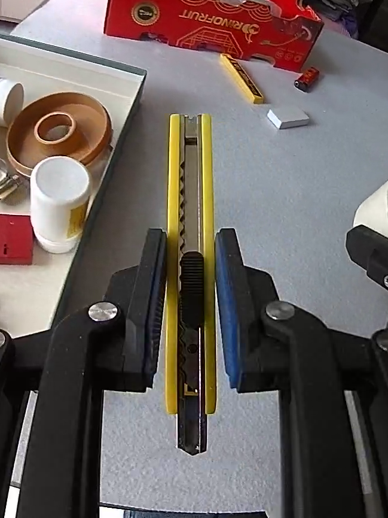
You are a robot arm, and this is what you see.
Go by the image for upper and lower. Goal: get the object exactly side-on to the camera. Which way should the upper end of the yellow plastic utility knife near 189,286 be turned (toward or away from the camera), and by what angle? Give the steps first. Ends: upper 189,114; lower 189,455
Axis, lower to upper (right, down, forward): x=-0.01, y=-0.97, z=0.25
Result: turn it 13 degrees toward the camera
